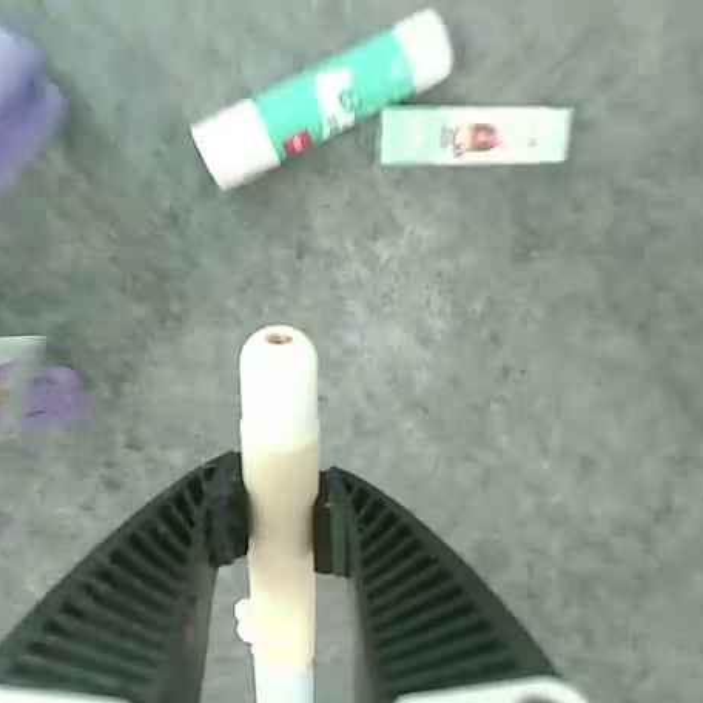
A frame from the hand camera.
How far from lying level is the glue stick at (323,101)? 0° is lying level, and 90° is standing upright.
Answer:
0 degrees.
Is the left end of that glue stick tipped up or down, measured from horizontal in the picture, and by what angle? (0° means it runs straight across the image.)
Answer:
27 degrees down.
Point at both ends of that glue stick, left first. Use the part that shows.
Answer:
(205,161) and (449,36)
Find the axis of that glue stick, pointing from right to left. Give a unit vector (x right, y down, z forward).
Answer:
[-0.90, 0.43, 0.03]
